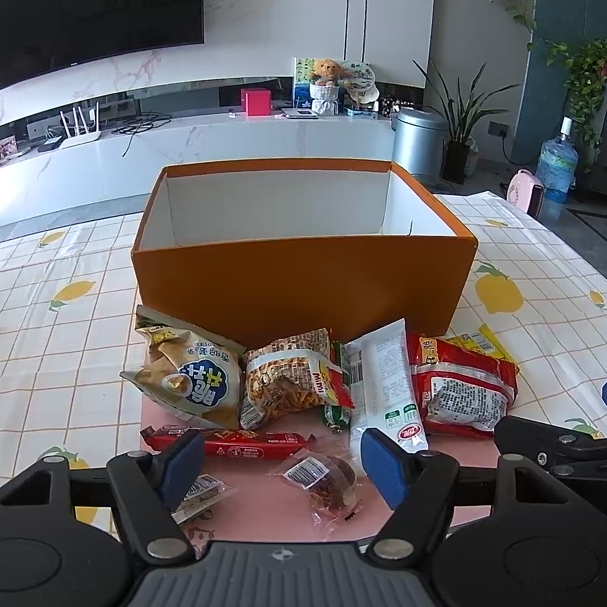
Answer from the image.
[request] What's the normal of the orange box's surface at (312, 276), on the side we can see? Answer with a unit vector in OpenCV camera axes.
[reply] (0.18, 0.61, -0.77)
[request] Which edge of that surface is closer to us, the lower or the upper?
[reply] Upper
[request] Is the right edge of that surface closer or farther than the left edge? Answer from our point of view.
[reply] Farther
